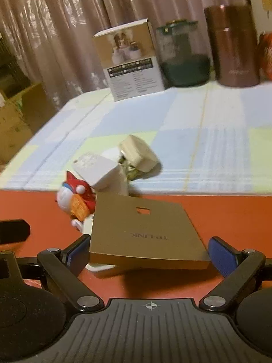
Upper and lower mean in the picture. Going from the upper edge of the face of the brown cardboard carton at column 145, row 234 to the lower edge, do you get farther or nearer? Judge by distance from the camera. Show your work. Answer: Normal (right, down, forward): x=0.20, y=-0.88, z=-0.43
Result: Nearer
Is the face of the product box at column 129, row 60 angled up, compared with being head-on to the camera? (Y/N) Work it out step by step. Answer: Normal (right, down, forward): x=-0.11, y=0.68, z=-0.72
Result: N
